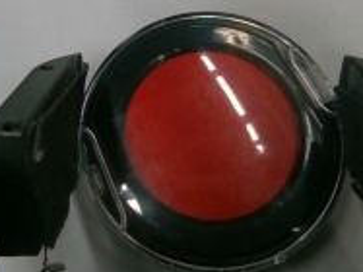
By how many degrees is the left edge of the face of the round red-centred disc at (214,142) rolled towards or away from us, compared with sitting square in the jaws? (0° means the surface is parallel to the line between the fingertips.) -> 3° away from us
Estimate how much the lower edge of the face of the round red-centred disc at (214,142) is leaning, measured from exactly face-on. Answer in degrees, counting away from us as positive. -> -16
